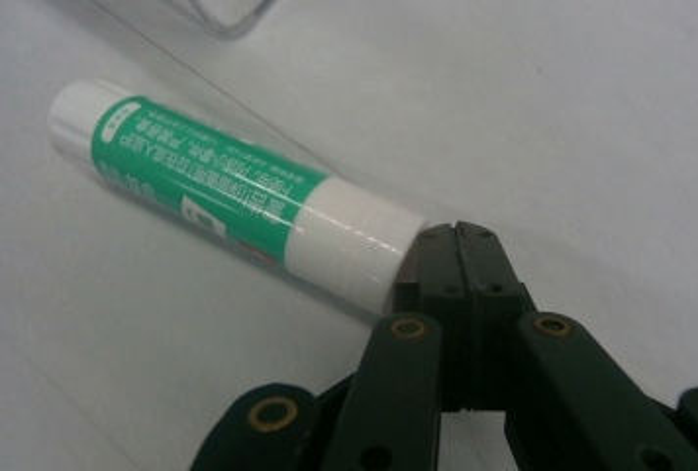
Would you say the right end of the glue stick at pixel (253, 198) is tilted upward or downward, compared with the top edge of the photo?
downward
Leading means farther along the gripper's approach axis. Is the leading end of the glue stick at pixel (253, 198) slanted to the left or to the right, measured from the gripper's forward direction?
to the left
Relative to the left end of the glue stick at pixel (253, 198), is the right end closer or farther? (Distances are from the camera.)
closer
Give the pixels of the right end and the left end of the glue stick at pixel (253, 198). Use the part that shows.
(403, 271) and (55, 100)
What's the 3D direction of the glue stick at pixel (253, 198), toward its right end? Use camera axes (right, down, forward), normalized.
[0.87, 0.43, -0.26]
